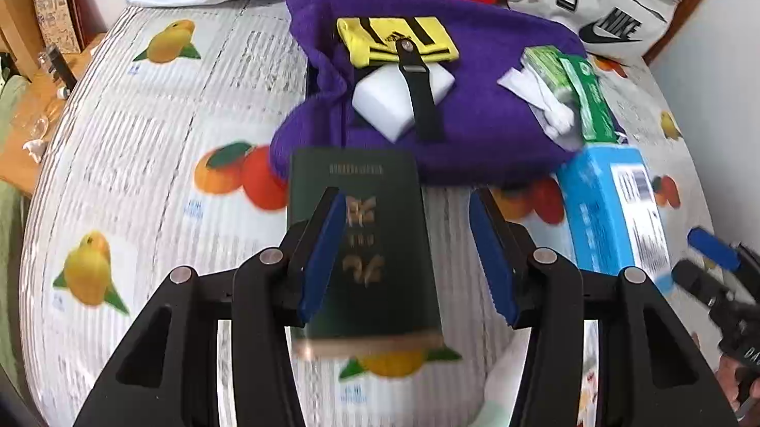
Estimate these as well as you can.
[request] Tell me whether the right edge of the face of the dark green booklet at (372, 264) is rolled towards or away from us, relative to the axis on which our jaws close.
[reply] away from us
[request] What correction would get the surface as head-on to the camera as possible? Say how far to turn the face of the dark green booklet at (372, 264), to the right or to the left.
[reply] turn it to the left by 8°
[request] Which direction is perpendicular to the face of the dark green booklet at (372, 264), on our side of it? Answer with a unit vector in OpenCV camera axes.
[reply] [0.17, -0.28, -0.94]
